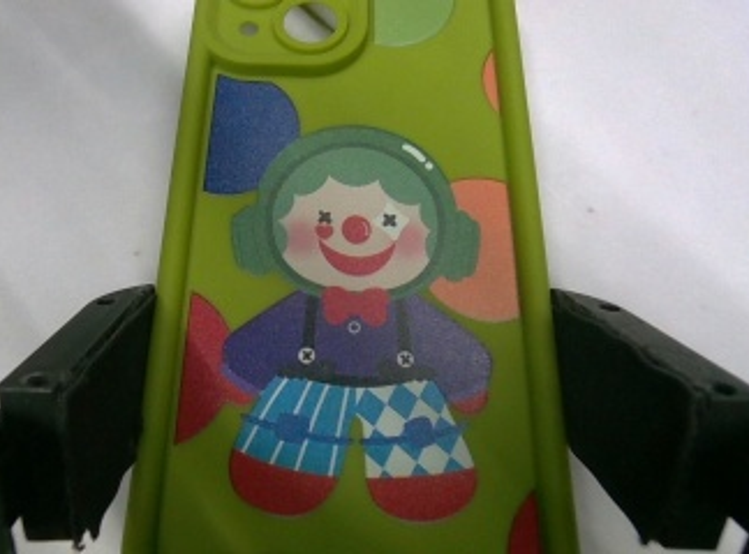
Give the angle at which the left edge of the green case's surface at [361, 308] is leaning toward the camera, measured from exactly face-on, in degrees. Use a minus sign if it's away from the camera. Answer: 7
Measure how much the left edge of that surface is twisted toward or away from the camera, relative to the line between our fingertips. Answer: away from the camera by 1°
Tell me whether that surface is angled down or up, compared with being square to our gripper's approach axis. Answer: up
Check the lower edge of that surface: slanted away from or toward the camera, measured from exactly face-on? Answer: toward the camera
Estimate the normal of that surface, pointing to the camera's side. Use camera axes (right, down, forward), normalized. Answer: [0.14, -0.33, -0.94]
